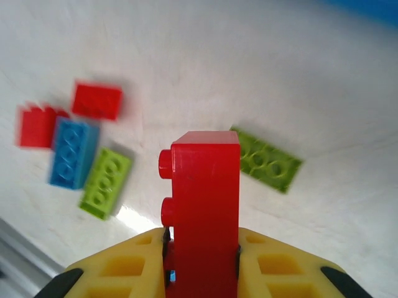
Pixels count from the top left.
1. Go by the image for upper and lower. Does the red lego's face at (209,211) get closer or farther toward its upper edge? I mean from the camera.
Closer.
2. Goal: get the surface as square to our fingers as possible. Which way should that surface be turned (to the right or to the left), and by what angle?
Turn it right by 7 degrees.
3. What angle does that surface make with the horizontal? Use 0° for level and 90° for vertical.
11 degrees.
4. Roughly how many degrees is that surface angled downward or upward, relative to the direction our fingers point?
Up by 19 degrees.
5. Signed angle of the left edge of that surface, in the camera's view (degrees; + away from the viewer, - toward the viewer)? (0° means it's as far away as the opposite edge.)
5
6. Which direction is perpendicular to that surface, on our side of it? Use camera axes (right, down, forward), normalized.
[-0.12, 0.12, -0.99]
